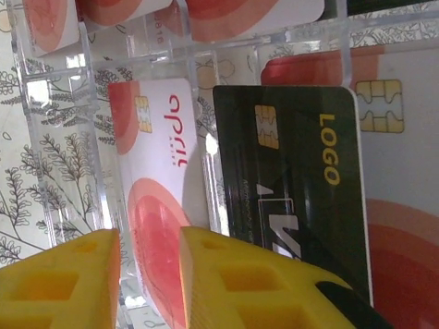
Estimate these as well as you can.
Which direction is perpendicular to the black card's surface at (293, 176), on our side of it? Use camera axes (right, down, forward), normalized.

[-0.85, 0.23, -0.48]

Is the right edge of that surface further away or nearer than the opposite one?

nearer

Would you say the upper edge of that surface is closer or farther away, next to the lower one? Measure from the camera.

closer

